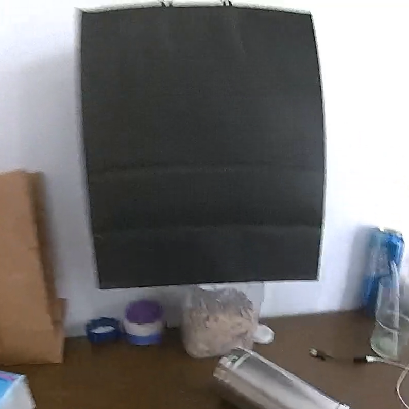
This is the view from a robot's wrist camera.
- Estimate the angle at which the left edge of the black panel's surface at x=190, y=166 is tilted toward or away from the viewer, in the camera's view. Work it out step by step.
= Normal (right, down, forward): [0.13, 0.10, -0.99]
Result: toward by 5 degrees
